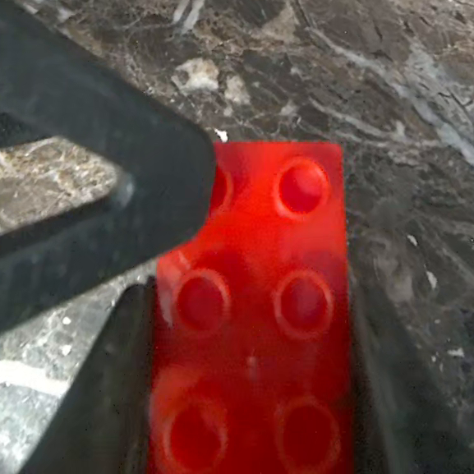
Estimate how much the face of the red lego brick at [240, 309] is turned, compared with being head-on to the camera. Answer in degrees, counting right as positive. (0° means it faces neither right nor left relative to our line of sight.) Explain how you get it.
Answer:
Normal (right, down, forward): [-0.01, -0.12, -0.99]
Result: 0
